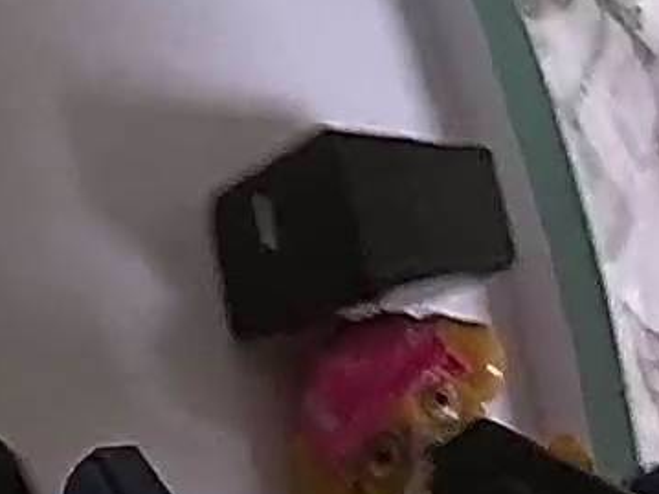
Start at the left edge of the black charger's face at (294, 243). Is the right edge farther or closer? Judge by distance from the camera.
closer
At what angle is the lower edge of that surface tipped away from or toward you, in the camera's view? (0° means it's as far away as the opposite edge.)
away by 5 deg
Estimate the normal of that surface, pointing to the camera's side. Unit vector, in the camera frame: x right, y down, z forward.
[-0.72, 0.06, -0.69]
